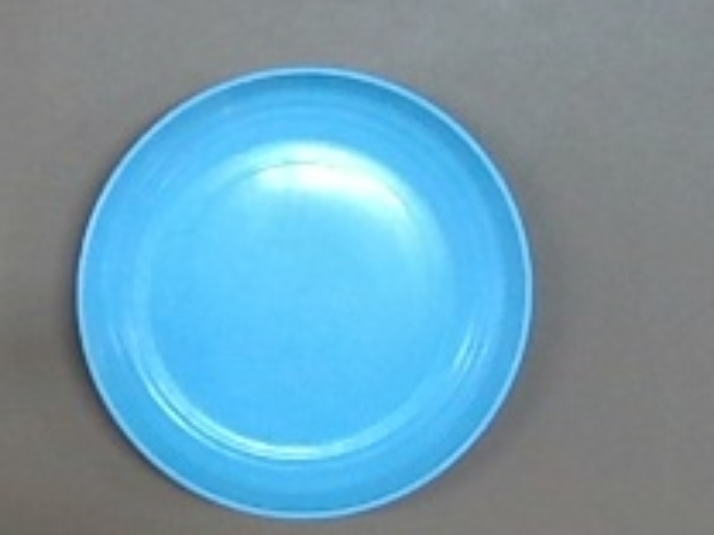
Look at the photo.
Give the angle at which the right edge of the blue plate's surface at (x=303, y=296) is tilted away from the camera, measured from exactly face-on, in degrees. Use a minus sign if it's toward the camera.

3

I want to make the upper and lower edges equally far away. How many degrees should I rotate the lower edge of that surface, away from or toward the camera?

Turn it 8 deg toward the camera.

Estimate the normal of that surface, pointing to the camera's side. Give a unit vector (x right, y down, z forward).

x=0.08, y=0.11, z=-0.99

